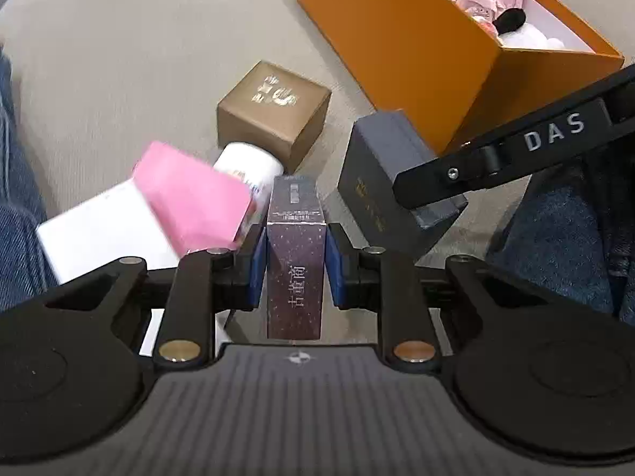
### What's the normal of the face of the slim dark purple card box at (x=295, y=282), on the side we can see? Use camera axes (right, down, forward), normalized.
x=0.05, y=0.39, z=-0.92

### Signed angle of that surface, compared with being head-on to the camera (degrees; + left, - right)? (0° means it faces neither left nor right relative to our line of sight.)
0

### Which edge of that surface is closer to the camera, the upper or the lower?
The upper edge

